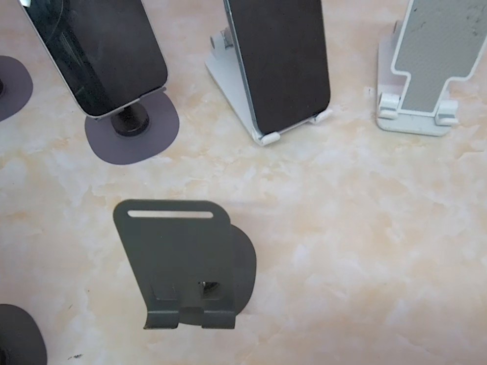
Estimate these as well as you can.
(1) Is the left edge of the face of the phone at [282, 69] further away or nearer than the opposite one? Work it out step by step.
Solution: Normal (right, down, forward): (0.36, 0.26, -0.90)
Result: nearer
